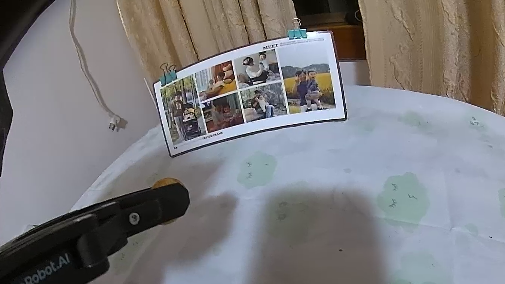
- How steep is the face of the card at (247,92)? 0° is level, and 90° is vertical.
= 72 degrees
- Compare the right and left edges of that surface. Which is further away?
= the left edge
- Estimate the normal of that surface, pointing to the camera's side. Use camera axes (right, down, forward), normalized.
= (-0.24, 0.13, -0.96)
